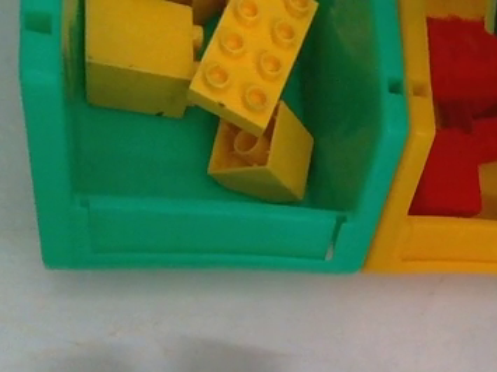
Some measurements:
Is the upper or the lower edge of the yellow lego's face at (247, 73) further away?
Upper
